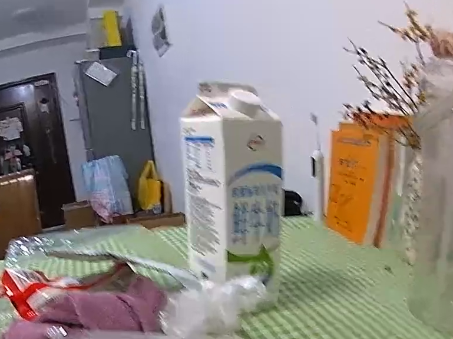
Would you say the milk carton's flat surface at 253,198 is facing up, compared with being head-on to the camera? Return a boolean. False
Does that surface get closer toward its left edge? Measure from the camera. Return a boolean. True
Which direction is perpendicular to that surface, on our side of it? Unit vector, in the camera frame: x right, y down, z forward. x=0.54, y=0.09, z=-0.84
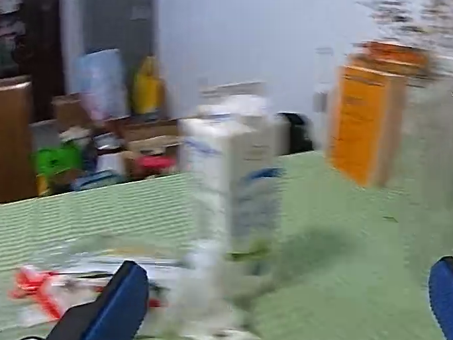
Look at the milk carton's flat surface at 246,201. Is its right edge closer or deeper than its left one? Deeper
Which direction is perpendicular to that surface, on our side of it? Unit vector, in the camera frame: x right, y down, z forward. x=0.52, y=0.32, z=-0.79
